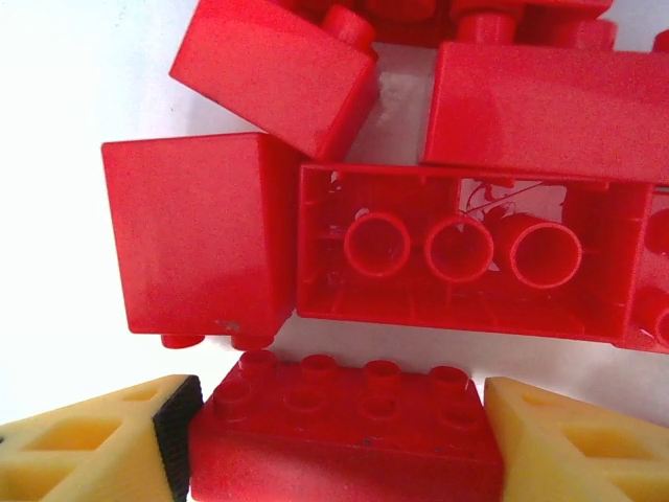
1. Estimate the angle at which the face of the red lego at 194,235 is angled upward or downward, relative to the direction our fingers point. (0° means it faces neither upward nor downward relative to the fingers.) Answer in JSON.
{"direction": "up", "degrees": 16}
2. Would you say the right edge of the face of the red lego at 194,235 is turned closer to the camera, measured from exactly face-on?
Yes.
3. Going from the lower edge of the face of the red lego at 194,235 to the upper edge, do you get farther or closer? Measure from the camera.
Closer.
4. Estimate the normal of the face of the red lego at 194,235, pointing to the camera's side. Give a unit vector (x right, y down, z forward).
[-0.15, 0.18, -0.97]
